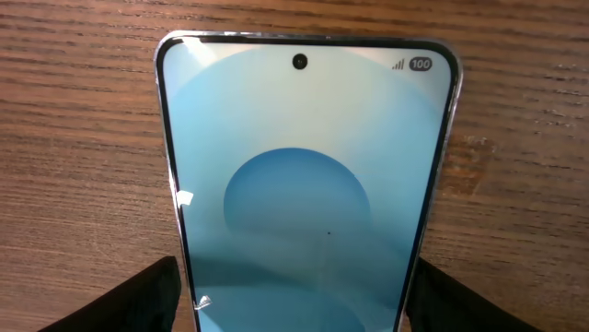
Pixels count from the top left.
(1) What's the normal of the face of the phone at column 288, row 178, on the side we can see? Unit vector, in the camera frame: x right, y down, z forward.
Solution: x=-0.04, y=0.37, z=-0.93
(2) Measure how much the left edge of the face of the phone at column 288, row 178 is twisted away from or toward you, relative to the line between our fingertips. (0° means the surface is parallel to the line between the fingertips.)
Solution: Away from me by 2 degrees.
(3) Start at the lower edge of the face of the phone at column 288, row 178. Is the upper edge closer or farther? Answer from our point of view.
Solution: Closer.
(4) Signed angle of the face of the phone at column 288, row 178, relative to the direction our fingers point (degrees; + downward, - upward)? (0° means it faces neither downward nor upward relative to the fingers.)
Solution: -4
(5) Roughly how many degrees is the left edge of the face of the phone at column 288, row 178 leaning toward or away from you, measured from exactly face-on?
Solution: Away from me by 4 degrees.
